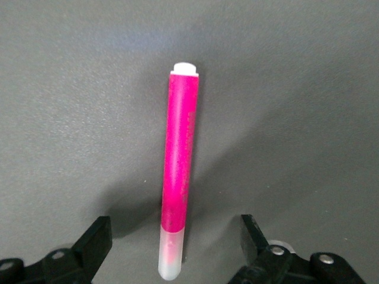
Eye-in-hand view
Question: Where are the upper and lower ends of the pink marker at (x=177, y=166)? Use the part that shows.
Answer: (x=186, y=62) and (x=167, y=280)

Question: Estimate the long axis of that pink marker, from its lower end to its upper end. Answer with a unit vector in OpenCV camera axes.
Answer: [0.09, -0.97, -0.23]

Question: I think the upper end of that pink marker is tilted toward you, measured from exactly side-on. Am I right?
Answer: Yes.

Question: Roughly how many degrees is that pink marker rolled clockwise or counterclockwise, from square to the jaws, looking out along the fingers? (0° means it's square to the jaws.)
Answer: 7 degrees clockwise.

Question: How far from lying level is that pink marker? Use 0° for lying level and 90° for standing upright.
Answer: 1 degree.

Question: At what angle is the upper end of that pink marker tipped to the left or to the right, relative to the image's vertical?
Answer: 5 degrees to the right.

